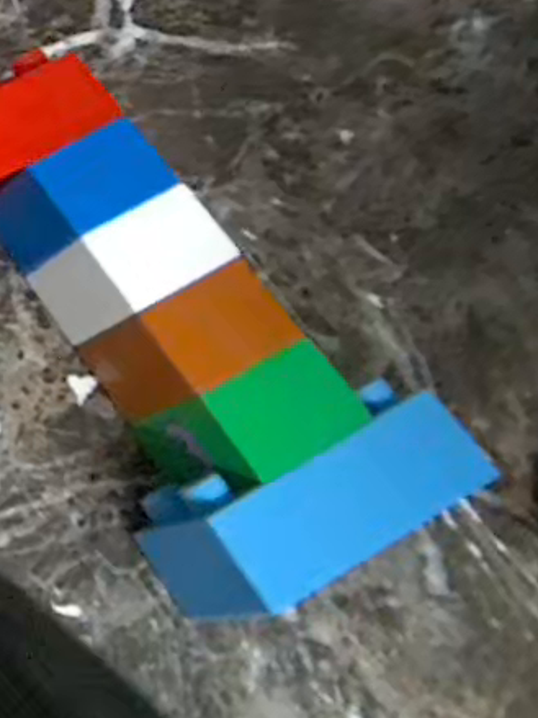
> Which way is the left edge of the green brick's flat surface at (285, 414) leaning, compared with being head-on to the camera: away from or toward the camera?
toward
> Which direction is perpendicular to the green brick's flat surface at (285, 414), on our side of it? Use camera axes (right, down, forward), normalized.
[0.52, -0.28, -0.81]
